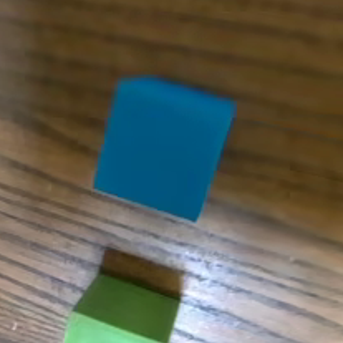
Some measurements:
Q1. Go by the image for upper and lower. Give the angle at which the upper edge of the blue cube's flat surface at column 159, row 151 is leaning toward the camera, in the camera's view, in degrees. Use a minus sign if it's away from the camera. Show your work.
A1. Normal (right, down, forward): x=-0.14, y=0.16, z=-0.98
Result: 7

